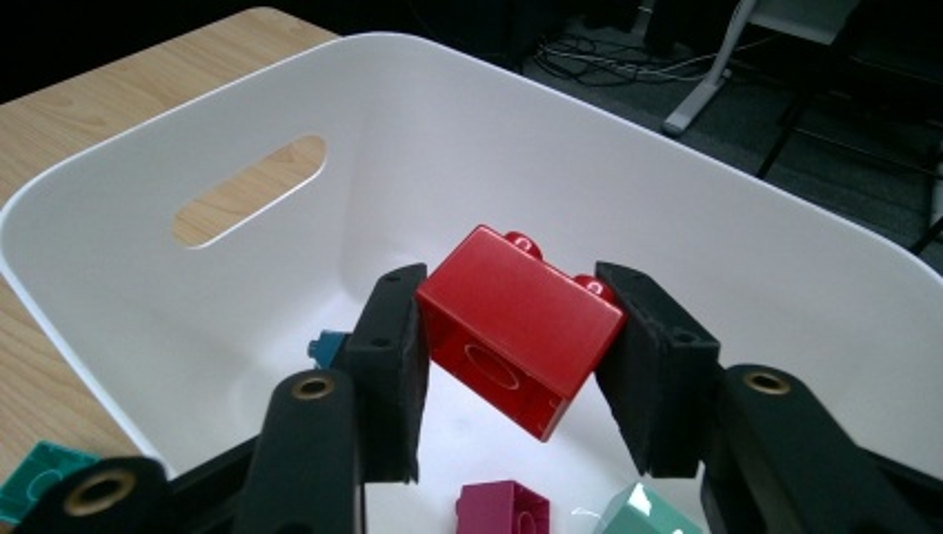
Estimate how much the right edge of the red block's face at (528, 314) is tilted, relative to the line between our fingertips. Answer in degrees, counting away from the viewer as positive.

-1

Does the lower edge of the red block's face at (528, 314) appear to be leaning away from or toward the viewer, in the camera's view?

toward

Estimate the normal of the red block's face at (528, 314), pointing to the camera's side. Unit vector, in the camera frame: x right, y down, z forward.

x=-0.02, y=-0.45, z=-0.89

